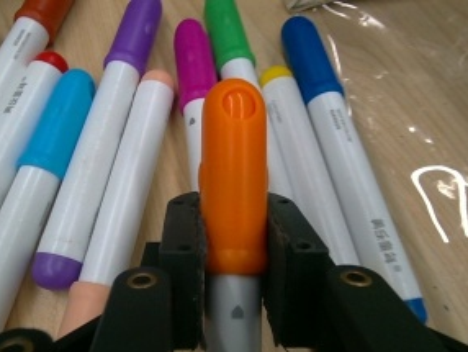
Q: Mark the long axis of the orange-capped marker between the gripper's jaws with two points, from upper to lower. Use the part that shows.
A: (239, 79) and (237, 273)
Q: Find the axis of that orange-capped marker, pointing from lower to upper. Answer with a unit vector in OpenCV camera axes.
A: [0.01, -0.99, 0.13]
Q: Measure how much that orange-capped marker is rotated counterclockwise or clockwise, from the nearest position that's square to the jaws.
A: CW by 1°
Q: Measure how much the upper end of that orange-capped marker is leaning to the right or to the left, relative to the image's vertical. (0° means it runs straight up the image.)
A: right by 1°
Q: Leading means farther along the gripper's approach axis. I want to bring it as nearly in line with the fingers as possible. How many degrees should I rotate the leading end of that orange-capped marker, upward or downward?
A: turn it down by 69°
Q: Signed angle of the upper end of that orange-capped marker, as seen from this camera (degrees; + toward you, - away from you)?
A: -7
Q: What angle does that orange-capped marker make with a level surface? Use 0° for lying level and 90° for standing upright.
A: 20°
